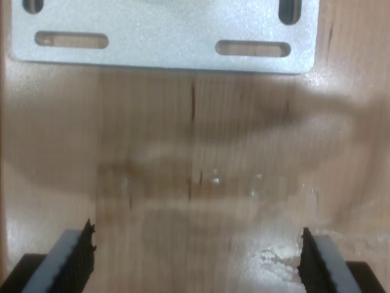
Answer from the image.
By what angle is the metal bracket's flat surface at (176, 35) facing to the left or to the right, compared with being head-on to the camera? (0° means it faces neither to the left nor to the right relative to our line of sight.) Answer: To the left by 4°
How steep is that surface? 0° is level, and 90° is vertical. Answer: 1°
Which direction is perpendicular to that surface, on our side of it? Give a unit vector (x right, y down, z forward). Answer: x=-0.02, y=0.18, z=-0.98
